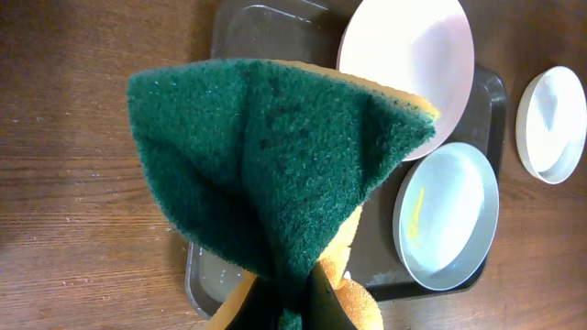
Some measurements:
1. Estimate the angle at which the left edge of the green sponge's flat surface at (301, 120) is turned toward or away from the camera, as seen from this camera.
Away from the camera by 2 degrees.
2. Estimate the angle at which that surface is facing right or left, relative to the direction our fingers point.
Left by 4 degrees.
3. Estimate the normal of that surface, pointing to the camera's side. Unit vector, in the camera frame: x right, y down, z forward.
x=-0.07, y=0.01, z=-1.00
